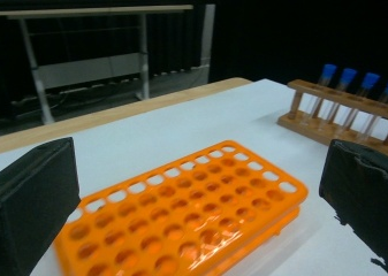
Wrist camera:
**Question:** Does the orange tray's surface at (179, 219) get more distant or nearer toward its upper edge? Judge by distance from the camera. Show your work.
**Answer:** Normal (right, down, forward): (0.06, -0.84, -0.53)
Result: More distant.

